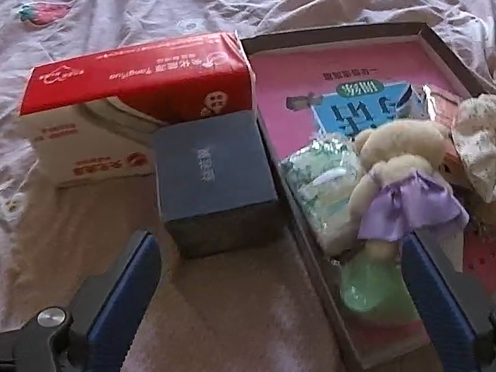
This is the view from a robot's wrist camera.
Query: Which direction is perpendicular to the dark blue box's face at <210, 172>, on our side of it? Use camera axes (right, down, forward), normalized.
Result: x=-0.06, y=-0.49, z=-0.87
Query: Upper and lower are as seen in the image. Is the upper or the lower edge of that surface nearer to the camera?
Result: The lower edge.
